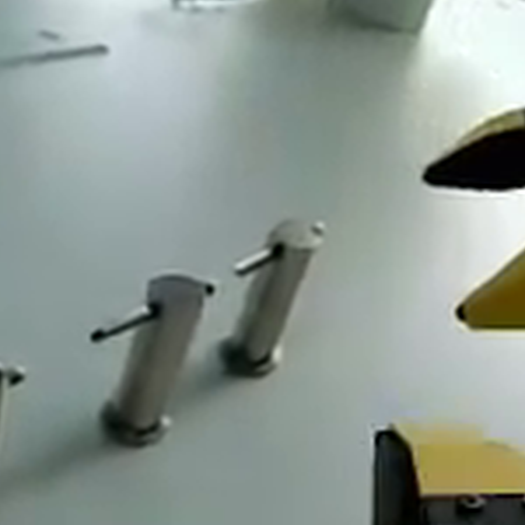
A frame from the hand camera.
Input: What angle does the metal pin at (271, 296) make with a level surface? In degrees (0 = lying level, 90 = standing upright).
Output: 89°.
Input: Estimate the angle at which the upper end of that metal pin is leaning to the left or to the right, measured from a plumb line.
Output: 1° to the left.
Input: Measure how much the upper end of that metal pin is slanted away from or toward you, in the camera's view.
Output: 36° toward me.
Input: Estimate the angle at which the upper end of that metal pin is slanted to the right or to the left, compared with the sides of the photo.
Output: 21° to the right.
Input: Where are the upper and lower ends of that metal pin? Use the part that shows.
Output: (300, 216) and (240, 375)
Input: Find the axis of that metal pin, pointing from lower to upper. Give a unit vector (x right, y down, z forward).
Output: (0.27, -0.79, -0.55)
